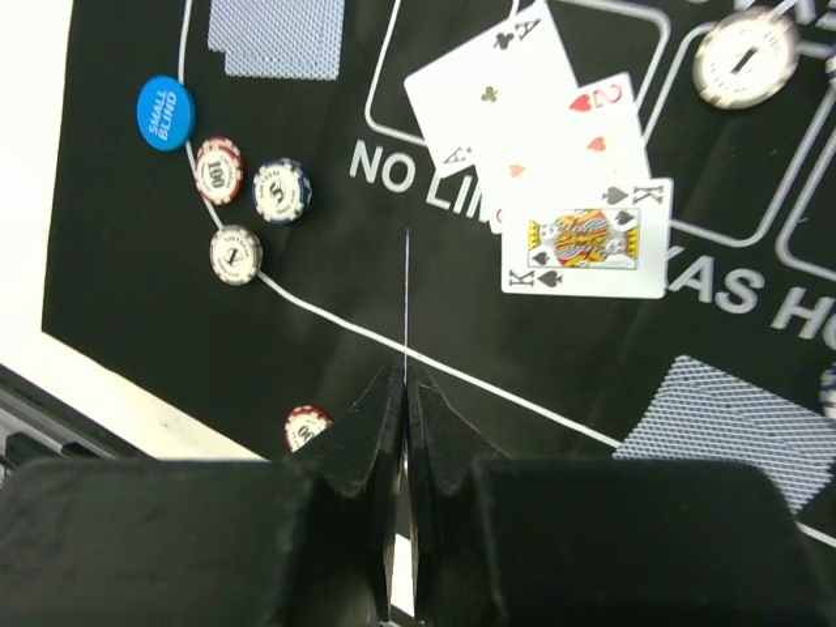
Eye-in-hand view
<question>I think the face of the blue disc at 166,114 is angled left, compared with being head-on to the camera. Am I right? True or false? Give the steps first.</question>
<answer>Normal (right, down, forward): x=-0.33, y=0.19, z=-0.93
Result: True.</answer>
